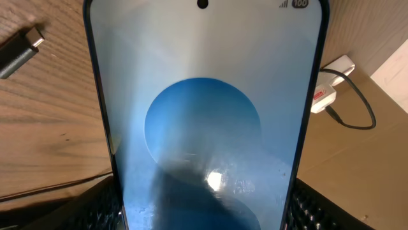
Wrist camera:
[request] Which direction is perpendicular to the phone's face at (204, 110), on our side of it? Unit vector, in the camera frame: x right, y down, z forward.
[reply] [-0.06, 0.33, -0.94]
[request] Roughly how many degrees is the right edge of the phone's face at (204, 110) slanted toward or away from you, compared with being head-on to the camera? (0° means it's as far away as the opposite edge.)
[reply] toward by 3 degrees
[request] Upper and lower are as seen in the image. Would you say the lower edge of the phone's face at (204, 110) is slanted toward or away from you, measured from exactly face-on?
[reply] away
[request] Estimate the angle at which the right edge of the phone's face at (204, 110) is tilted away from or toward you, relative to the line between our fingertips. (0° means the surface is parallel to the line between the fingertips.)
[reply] toward by 3 degrees
